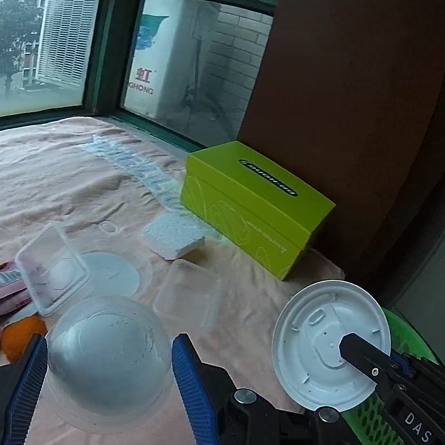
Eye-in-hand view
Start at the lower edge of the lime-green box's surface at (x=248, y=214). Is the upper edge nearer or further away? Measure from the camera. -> nearer
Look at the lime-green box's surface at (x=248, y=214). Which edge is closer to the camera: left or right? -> the right edge
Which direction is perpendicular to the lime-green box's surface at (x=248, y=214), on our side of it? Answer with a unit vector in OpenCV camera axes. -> (-0.57, 0.32, -0.76)
